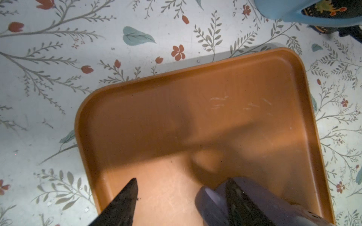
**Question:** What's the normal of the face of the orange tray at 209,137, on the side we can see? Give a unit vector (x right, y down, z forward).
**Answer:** x=0.23, y=0.00, z=-0.97

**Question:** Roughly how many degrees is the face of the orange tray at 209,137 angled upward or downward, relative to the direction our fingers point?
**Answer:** 27 degrees up

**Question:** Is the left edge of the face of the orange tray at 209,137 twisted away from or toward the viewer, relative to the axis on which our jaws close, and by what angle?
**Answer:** 13 degrees toward

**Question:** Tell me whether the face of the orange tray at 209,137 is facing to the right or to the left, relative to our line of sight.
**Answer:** right

